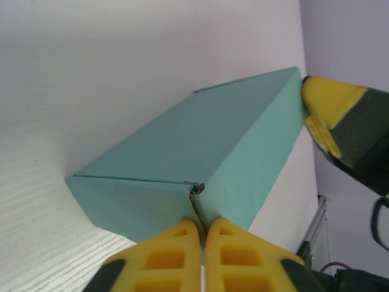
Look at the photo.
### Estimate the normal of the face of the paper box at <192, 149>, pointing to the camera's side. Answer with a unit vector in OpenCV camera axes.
x=-0.35, y=-0.86, z=-0.38

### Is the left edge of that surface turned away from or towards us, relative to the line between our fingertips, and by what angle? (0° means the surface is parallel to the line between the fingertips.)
Away by 20 degrees

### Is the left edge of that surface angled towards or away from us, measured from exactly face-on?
Away

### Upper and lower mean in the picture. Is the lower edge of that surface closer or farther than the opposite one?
Closer

